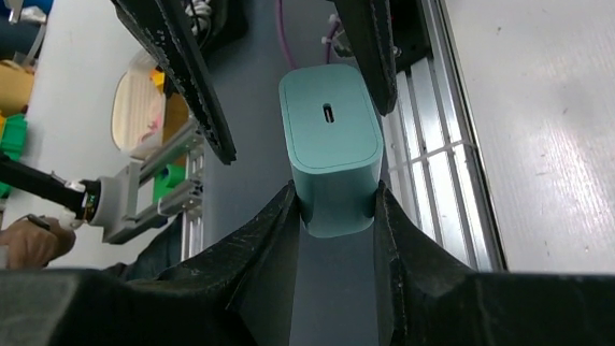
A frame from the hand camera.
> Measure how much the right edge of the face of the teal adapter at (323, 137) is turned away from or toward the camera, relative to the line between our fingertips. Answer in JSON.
{"direction": "toward", "degrees": 1}
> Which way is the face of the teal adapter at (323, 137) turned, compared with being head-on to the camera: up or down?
Up
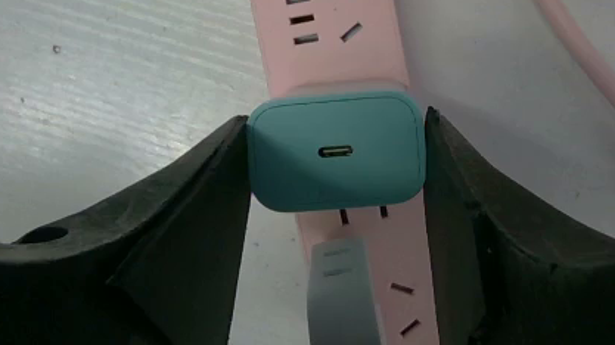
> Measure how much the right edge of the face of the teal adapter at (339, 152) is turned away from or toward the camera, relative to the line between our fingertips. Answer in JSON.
{"direction": "toward", "degrees": 1}
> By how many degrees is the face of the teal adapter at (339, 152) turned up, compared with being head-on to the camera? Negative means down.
-18
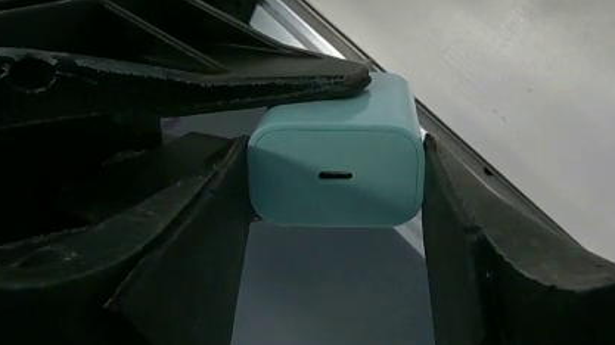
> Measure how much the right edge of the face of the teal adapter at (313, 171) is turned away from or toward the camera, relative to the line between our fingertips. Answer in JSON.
{"direction": "toward", "degrees": 4}
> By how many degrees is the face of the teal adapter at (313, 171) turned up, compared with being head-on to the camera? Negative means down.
-27
